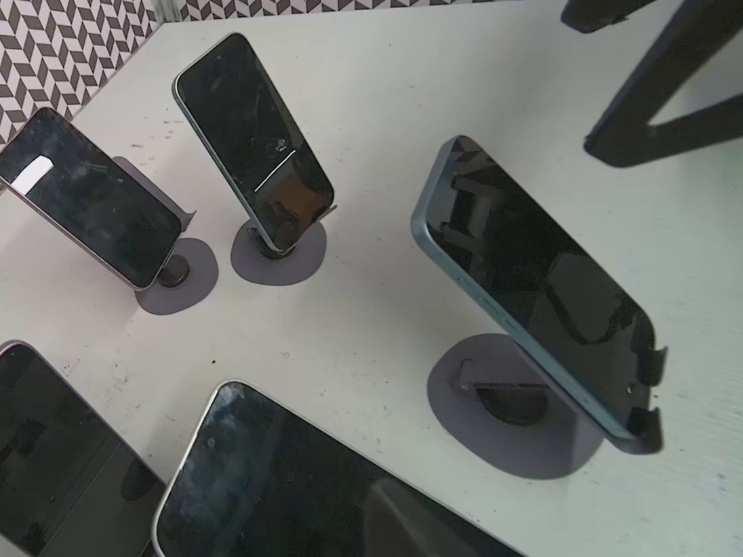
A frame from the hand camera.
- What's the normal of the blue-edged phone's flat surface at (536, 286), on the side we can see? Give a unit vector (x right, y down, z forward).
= x=0.69, y=-0.25, z=-0.68
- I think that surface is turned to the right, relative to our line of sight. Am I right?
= Yes.
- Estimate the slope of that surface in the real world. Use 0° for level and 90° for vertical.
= 46°.
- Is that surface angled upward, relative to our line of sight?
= Yes.
